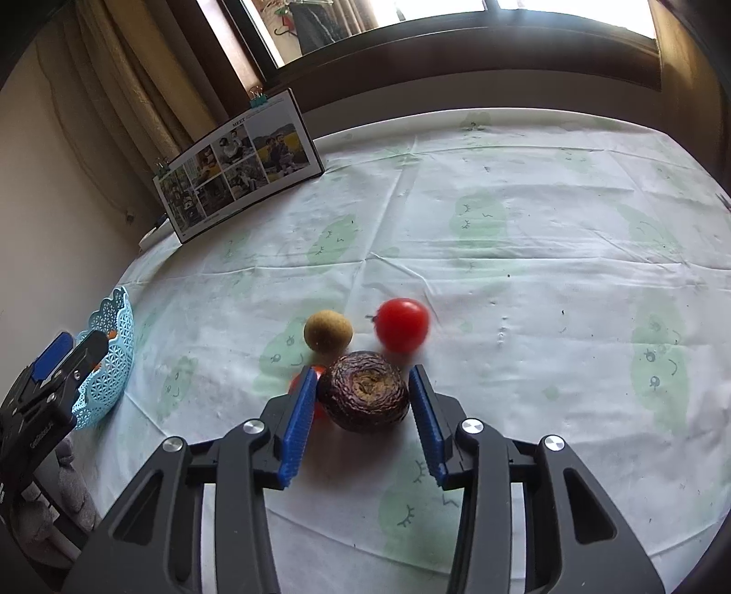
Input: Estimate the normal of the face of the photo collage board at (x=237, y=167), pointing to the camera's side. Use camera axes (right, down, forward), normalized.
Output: x=-0.04, y=0.50, z=-0.87
